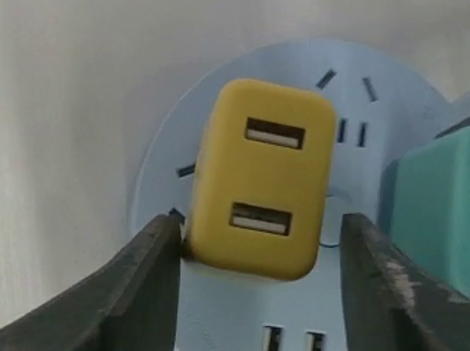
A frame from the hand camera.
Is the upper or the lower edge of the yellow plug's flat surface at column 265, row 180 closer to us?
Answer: Lower
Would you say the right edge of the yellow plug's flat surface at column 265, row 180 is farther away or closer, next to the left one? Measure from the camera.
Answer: Farther away
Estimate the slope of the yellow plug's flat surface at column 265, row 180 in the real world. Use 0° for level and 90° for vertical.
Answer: 13 degrees
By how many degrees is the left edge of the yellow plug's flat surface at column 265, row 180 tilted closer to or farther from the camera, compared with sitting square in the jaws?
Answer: Closer by 11 degrees
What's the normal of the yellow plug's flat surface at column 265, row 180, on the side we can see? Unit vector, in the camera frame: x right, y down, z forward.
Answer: [0.14, -0.15, -0.98]
